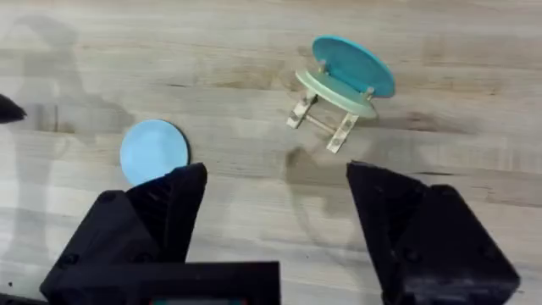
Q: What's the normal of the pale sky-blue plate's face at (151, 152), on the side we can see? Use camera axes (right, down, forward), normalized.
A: x=-0.18, y=0.01, z=-0.98
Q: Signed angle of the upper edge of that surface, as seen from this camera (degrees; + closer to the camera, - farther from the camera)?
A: 1
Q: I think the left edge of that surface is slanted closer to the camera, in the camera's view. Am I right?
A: Nope.
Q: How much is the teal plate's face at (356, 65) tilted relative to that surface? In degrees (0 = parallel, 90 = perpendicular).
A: 76 degrees.
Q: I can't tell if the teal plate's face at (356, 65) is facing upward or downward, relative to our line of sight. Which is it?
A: Downward.
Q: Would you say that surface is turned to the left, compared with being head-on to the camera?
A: Yep.
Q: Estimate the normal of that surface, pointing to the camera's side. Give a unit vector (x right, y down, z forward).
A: x=-0.56, y=0.82, z=-0.13
